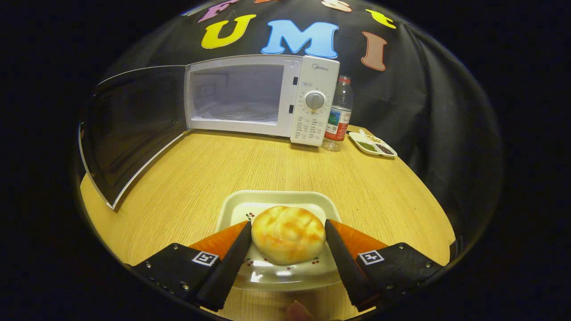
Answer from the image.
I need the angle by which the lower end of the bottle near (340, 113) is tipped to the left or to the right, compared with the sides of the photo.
left by 11 deg
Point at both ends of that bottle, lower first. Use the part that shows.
(331, 150) and (345, 76)
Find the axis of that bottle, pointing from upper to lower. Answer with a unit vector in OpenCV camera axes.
(-0.08, 0.89, 0.45)
